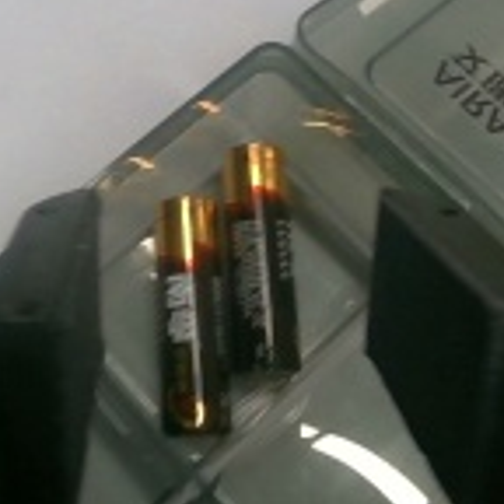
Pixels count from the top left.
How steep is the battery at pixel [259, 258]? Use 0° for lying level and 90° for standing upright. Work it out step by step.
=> Ends: upper [250, 144]; lower [268, 374]
Axis, lower to upper (right, down, forward): x=-0.07, y=-0.97, z=0.21
Up: x=0.11, y=-0.29, z=-0.95
Result: 4 degrees
